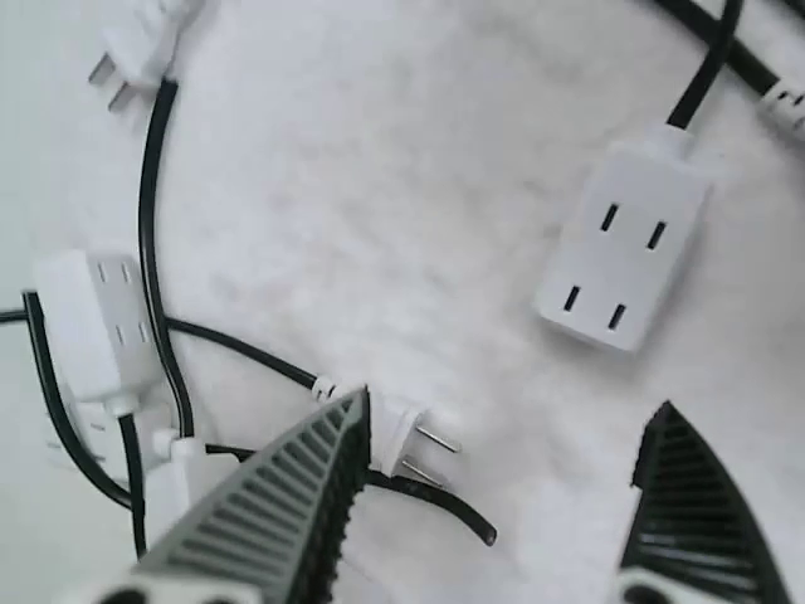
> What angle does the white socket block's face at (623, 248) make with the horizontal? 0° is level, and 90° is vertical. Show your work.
Normal (right, down, forward): [-0.36, 0.10, -0.93]
Up: [-0.35, 0.16, -0.92]
Result: 3°
